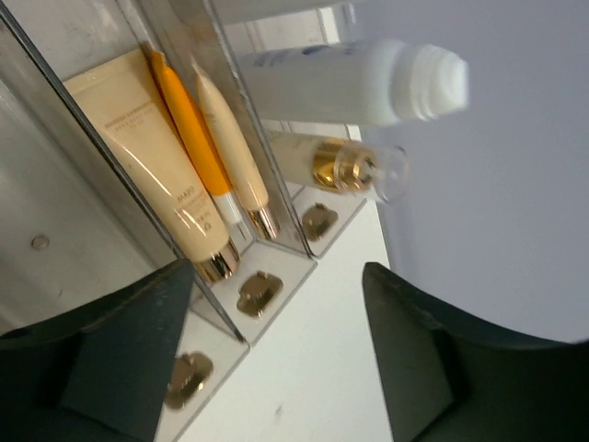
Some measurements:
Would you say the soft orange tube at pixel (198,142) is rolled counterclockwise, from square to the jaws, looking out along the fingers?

yes

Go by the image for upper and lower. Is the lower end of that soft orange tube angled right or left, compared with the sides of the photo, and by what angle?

25° right

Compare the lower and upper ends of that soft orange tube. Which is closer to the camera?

upper

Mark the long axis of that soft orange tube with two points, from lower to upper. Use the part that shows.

(236,223) and (154,49)

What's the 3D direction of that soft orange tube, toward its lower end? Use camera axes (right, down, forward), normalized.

x=0.26, y=0.75, z=0.61

